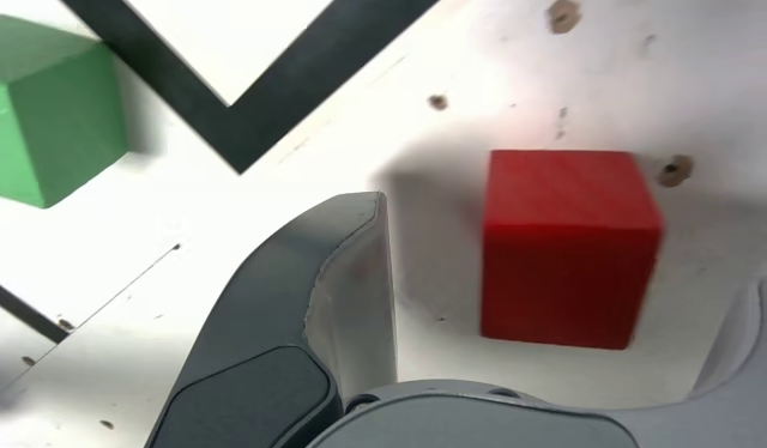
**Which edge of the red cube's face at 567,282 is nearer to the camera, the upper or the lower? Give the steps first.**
Normal (right, down, forward): [-0.24, 0.52, -0.82]
Result: The upper edge.

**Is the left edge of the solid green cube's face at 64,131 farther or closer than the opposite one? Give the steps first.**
Normal (right, down, forward): [0.96, 0.25, -0.07]
Result: Closer.

